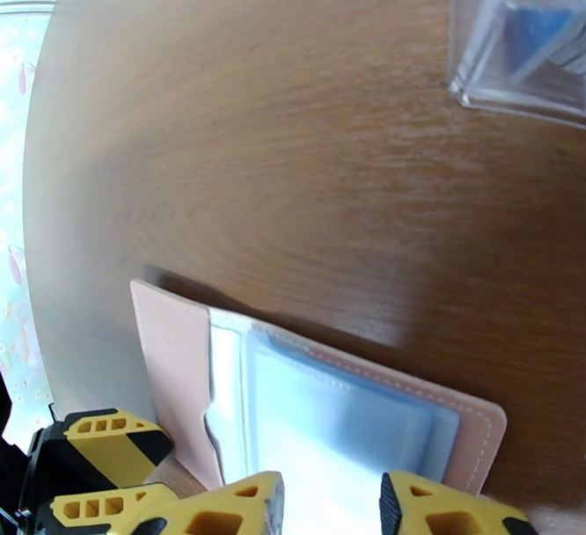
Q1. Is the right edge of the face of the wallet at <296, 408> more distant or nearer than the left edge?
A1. nearer

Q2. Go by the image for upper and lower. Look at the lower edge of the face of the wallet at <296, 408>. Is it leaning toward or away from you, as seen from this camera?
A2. away

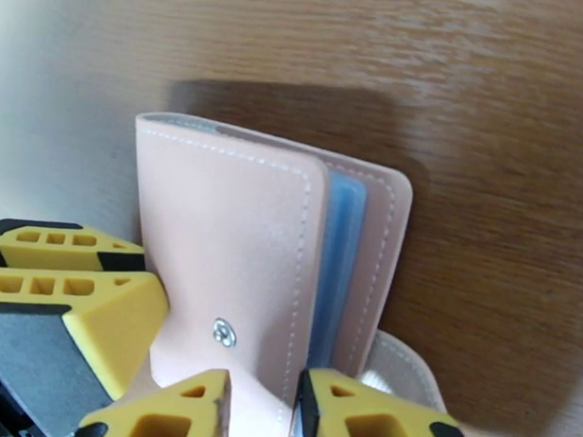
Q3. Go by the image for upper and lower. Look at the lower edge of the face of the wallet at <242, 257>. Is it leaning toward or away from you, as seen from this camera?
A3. away

